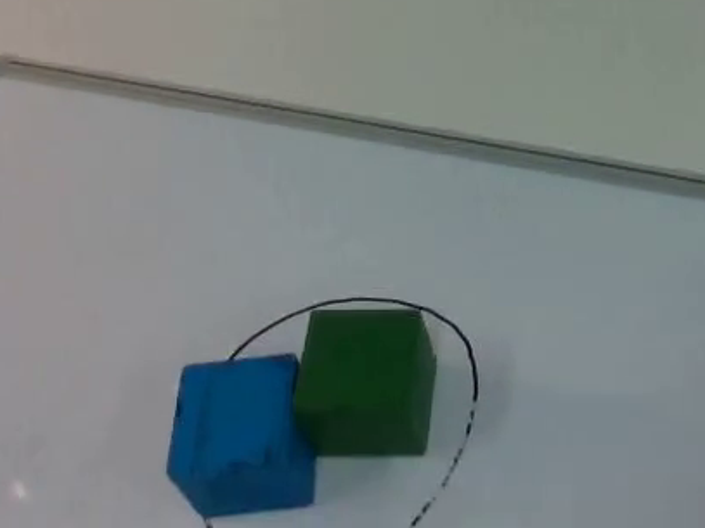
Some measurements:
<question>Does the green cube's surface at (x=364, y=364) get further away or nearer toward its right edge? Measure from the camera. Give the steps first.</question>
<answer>Normal (right, down, forward): (-0.18, -0.55, -0.81)
Result: nearer</answer>
